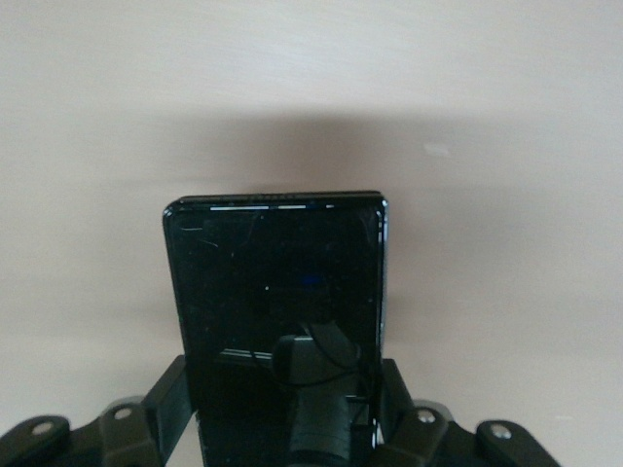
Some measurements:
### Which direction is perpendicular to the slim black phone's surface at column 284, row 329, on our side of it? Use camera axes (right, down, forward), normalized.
[-0.06, 0.27, -0.96]

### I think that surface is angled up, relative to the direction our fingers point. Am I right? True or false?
false

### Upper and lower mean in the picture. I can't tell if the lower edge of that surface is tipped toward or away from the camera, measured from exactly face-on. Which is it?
away

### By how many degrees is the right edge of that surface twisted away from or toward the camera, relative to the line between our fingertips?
toward by 4 deg

